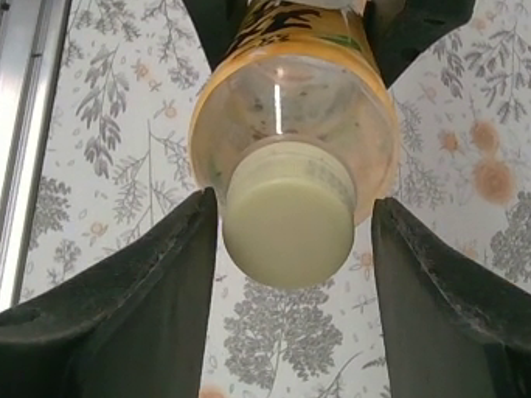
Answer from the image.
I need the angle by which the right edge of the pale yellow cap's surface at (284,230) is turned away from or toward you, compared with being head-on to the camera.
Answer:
7 degrees toward me.
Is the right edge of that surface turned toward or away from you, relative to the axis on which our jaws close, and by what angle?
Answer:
5 degrees toward me.
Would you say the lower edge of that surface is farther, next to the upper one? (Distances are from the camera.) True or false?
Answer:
True.
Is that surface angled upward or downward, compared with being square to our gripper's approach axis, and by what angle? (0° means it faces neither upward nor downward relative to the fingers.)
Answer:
35 degrees upward.
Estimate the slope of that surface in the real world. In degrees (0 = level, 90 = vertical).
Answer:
40 degrees.
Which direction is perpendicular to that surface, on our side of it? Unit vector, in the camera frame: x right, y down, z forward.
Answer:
(-0.15, 0.35, -0.92)
